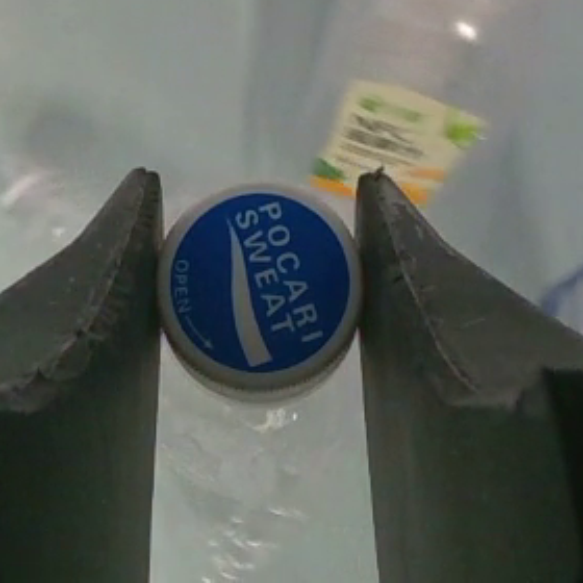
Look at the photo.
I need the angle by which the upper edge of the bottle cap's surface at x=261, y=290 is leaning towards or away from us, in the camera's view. 17° away
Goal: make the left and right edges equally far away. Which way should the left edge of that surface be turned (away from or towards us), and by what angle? turn it 1° away from us
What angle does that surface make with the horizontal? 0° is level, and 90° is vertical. 5°
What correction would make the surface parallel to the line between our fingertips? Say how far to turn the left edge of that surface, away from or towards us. turn it 2° away from us
